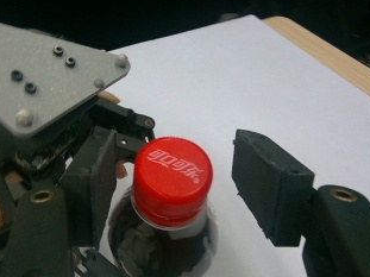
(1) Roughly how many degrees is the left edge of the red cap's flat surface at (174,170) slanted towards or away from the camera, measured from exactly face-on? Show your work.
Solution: Normal (right, down, forward): (0.11, -0.62, -0.78)
Result: 6 degrees towards
